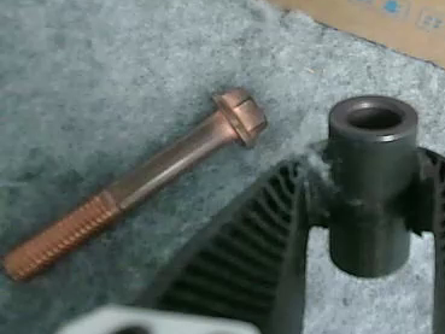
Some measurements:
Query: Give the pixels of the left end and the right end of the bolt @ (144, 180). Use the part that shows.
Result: (8, 274) and (257, 103)
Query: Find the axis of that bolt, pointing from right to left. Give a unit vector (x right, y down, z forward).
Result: x=-0.81, y=0.59, z=0.01
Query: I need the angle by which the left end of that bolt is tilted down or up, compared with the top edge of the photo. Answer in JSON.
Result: {"direction": "down", "degrees": 35}
